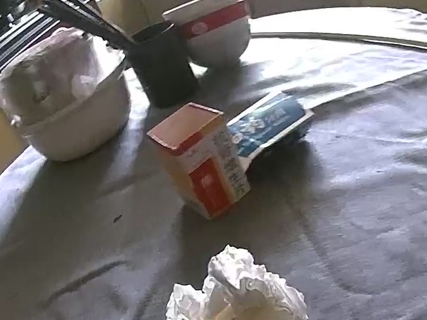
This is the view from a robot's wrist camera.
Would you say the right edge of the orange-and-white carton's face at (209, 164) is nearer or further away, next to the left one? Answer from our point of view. Further away
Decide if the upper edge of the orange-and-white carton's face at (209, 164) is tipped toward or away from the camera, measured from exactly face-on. Toward
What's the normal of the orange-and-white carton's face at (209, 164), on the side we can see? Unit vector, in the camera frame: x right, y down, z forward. [0.59, 0.29, -0.75]
